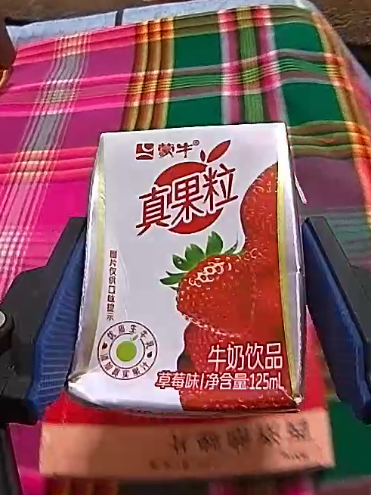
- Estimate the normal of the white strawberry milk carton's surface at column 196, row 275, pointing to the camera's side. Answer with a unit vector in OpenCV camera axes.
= [-0.16, -0.36, -0.92]
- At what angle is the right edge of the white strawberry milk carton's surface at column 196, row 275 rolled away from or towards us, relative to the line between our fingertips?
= 9 deg towards us
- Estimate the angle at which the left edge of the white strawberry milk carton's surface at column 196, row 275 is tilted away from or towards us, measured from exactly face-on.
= 9 deg away from us
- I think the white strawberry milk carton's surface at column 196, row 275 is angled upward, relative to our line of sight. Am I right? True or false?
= true
